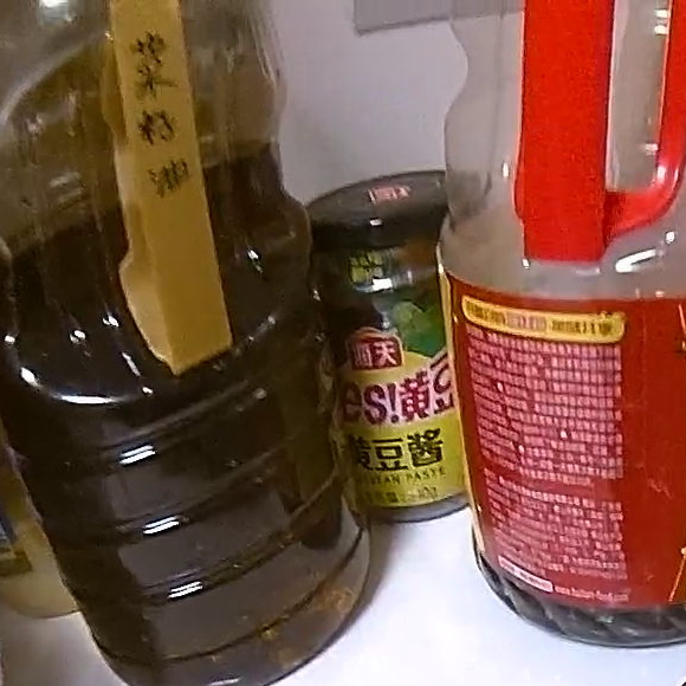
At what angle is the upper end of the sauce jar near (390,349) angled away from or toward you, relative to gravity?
4° away from me
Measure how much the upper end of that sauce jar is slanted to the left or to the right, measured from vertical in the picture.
6° to the left
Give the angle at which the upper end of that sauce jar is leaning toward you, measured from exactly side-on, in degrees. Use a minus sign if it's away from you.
20
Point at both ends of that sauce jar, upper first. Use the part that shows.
(378,177) and (413,523)
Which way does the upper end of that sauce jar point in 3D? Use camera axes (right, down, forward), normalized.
[-0.16, -0.94, -0.31]
